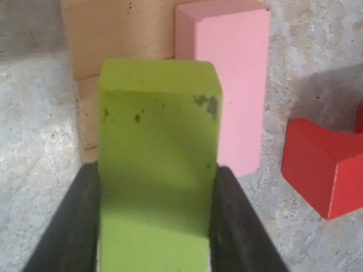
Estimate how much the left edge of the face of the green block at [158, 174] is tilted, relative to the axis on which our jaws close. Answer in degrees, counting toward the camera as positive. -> -1
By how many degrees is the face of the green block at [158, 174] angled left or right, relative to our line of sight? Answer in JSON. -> {"direction": "right", "degrees": 1}
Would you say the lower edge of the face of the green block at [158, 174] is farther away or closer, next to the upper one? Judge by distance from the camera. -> Farther away
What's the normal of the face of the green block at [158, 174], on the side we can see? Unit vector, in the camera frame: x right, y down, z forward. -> [0.07, 0.55, -0.83]
